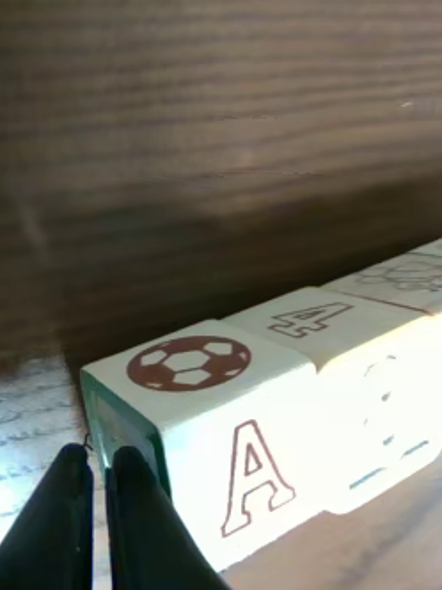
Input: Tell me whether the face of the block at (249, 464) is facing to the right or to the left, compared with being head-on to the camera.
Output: to the right
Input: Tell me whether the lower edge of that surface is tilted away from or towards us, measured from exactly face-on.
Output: away from us
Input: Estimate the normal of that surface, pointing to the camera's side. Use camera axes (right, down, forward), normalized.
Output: [0.57, 0.19, -0.80]
